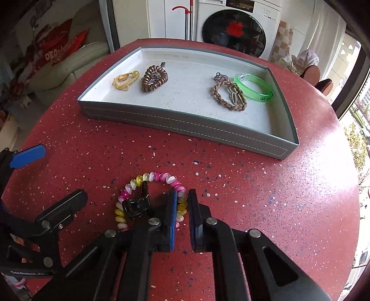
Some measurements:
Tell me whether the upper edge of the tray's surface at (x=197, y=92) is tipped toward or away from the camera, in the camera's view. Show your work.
Normal (right, down, forward): [0.02, -0.51, -0.86]
Result: Away.

